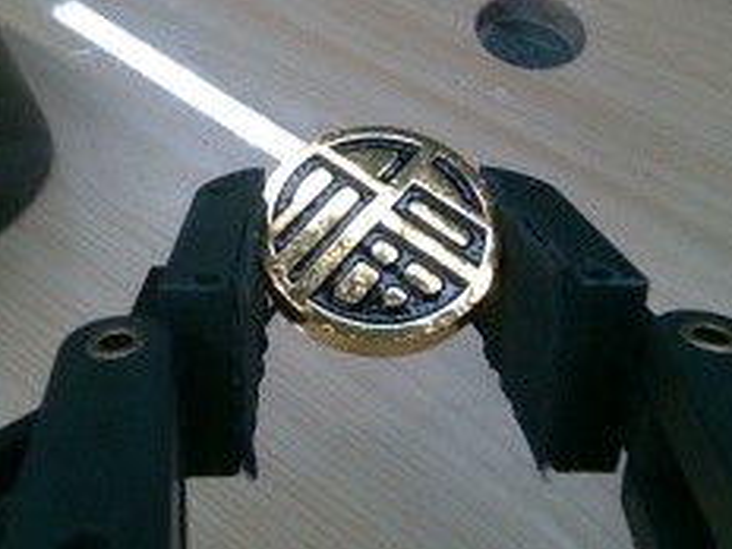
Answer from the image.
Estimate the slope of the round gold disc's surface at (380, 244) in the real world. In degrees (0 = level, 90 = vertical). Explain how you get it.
Normal (right, down, forward): (-0.03, -0.38, -0.92)
Up: (0.05, -0.44, -0.89)
Result: 6°
